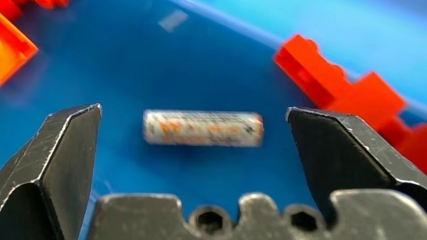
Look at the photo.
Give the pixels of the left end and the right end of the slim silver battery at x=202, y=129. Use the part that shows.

x=142, y=127 and x=263, y=130

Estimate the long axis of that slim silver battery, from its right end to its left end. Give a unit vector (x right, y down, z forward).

(-1.00, -0.02, -0.07)

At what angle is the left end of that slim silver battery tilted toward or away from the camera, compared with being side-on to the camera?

toward by 2 degrees

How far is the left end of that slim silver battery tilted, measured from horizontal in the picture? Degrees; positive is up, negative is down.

2

